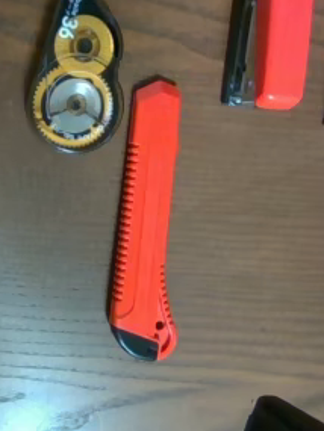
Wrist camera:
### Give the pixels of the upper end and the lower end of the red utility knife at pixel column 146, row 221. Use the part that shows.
column 158, row 79 and column 134, row 358

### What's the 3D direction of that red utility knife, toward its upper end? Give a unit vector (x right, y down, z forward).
(0.08, -0.99, -0.08)

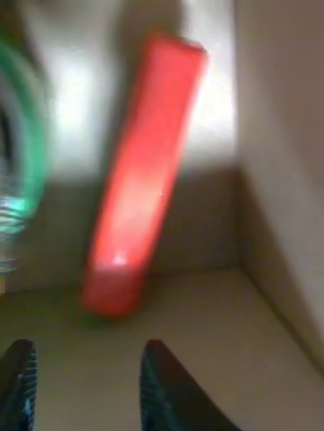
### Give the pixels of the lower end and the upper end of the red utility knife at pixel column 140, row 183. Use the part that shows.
column 106, row 316 and column 176, row 38

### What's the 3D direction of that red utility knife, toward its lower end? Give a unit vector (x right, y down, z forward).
(-0.25, 0.94, 0.21)

